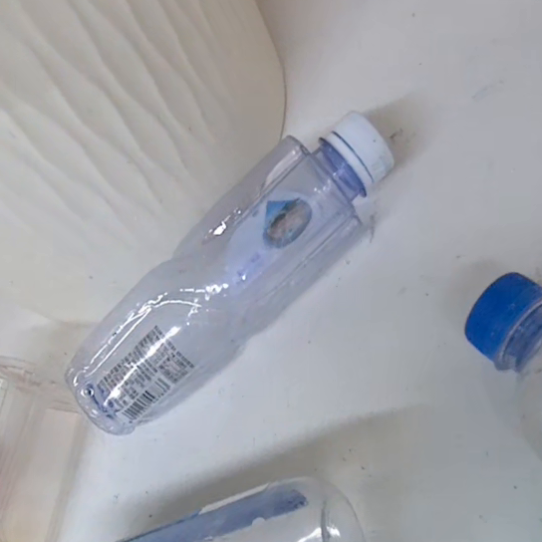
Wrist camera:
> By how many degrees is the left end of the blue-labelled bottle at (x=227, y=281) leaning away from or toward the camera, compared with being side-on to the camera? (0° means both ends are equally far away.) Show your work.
Ends: left (x=88, y=416); right (x=379, y=133)
Axis, right to left (right, down, forward): (-0.75, 0.66, -0.06)
Result: 0 deg
